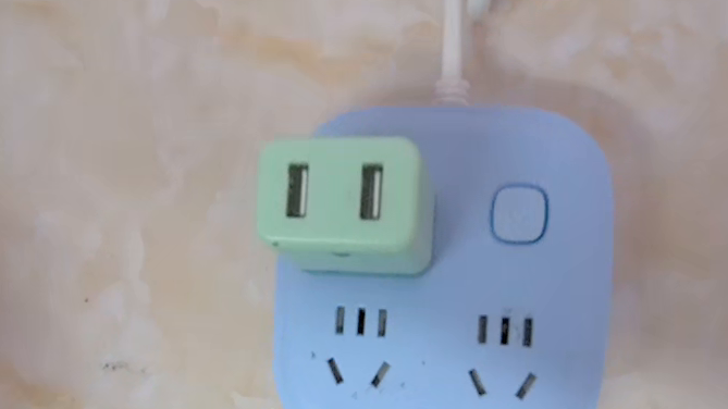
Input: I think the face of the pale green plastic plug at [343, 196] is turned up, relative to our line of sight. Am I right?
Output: Yes.
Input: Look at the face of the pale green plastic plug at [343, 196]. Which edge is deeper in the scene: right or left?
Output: Left.
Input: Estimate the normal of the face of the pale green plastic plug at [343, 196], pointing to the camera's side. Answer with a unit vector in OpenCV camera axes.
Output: (-0.18, -0.21, -0.96)
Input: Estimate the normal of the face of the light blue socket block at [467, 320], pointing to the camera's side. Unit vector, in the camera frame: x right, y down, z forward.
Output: (-0.18, -0.23, -0.96)
